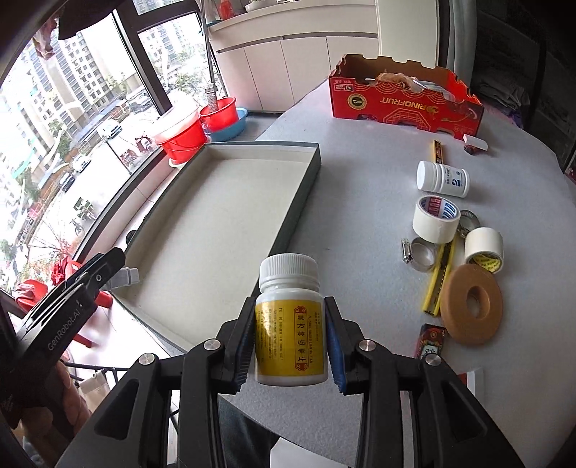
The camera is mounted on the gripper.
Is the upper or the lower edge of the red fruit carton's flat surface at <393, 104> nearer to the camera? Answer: the upper edge
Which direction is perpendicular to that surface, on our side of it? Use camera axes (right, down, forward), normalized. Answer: [-0.31, 0.84, -0.45]
